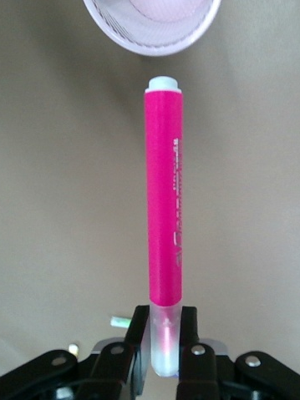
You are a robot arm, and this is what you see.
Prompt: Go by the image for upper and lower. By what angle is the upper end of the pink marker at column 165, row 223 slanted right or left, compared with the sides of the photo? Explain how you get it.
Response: Ends: upper column 164, row 77; lower column 166, row 376
Result: 0°

